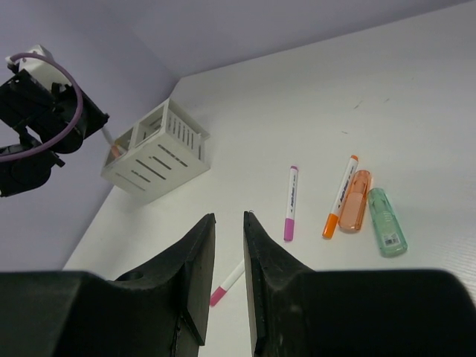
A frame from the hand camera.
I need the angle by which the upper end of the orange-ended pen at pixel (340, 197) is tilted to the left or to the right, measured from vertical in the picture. 20° right.
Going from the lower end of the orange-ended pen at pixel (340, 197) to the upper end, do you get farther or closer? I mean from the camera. Farther.
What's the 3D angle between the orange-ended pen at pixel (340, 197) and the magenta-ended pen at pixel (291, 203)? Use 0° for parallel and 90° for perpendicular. 19°.
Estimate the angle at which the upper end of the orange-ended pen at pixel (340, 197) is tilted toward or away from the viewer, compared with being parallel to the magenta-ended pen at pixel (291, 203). 8° toward.
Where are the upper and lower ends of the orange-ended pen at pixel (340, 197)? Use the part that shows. (355, 155) and (326, 238)
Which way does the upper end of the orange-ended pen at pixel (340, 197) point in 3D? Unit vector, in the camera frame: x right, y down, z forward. x=0.43, y=-0.84, z=0.33
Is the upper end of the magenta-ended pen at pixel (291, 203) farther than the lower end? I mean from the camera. Yes.
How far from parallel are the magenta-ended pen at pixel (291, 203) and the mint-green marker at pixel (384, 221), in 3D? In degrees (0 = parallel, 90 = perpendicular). 10°.
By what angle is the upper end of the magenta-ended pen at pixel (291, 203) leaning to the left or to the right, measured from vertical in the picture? 5° right.
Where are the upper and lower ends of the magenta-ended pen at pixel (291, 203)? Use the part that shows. (294, 166) and (288, 241)
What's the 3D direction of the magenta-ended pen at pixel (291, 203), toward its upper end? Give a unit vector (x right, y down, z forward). x=0.17, y=-0.82, z=0.55
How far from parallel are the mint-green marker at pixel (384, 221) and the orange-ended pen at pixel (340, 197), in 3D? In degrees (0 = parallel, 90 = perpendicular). 30°.
